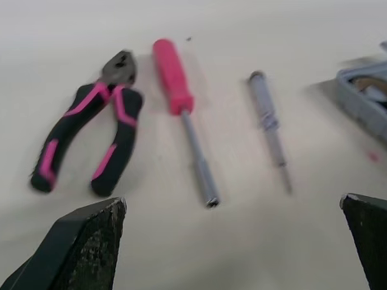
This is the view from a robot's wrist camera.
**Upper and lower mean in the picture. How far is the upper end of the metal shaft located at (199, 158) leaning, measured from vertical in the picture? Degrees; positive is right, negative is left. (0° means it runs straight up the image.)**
-18

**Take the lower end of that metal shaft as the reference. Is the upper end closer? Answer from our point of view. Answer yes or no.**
No

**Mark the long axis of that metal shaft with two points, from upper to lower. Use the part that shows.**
(183, 109) and (214, 206)

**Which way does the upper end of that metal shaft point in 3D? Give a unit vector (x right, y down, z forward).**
x=-0.23, y=-0.73, z=0.64

